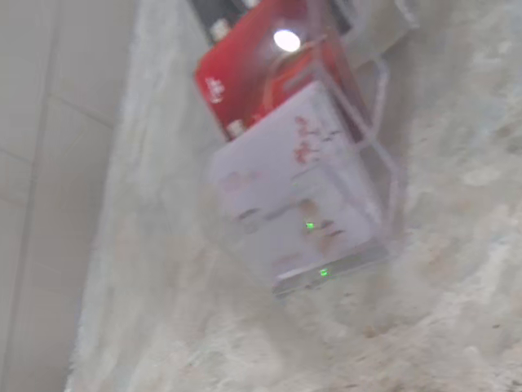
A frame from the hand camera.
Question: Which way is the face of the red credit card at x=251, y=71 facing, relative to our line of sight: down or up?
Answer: Down.

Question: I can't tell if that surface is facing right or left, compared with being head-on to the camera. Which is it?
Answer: Left.

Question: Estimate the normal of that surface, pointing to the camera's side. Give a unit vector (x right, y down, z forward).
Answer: x=-0.70, y=0.38, z=-0.61

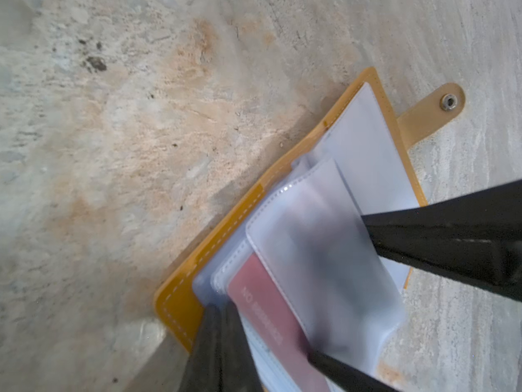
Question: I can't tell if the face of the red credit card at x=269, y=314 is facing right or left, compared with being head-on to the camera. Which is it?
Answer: Right.

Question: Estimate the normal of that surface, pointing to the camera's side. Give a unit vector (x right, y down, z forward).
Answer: x=0.56, y=0.01, z=-0.83

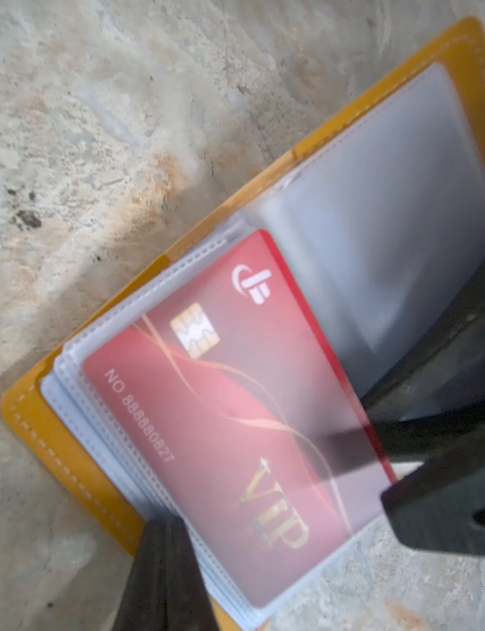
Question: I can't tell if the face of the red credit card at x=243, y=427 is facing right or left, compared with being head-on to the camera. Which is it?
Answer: Right.

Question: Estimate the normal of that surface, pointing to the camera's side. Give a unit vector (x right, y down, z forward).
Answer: x=0.38, y=0.09, z=-0.92

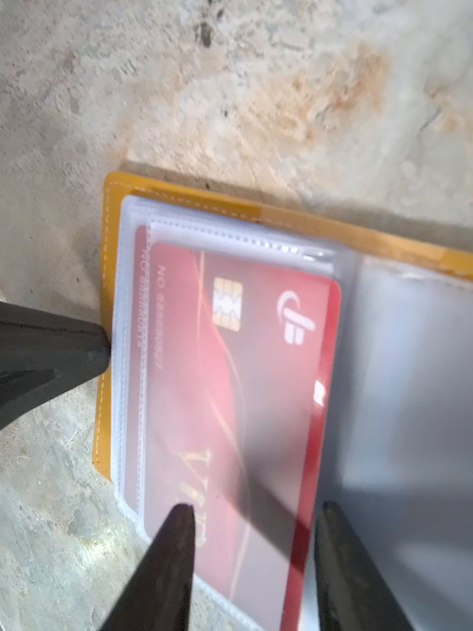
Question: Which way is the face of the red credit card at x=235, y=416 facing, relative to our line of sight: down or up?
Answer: Down.

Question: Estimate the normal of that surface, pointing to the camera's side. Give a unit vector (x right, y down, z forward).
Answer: x=-0.62, y=0.18, z=-0.77

